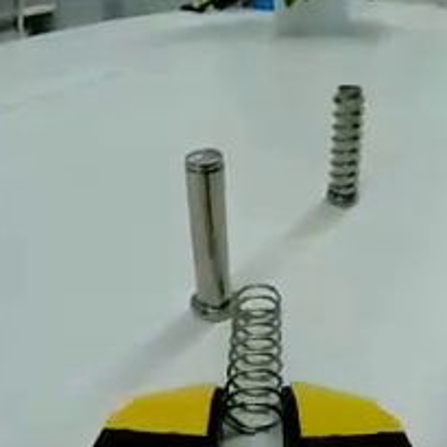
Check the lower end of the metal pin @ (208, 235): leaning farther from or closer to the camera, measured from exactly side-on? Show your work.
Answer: Ends: lower (214, 321); upper (203, 149)
Axis, upper to lower (right, down, forward): [0.03, 0.85, 0.53]
Result: farther
